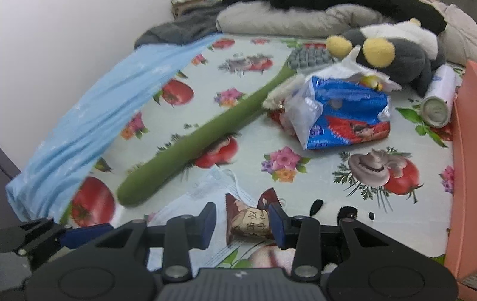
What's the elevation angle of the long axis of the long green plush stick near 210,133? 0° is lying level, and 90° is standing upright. 2 deg
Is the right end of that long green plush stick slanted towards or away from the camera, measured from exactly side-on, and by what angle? away by 25 deg
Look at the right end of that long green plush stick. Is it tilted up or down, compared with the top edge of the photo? up
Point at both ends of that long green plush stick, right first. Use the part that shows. 303,66 and 120,205
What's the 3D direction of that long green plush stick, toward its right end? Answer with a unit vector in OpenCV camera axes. [0.71, -0.60, 0.37]
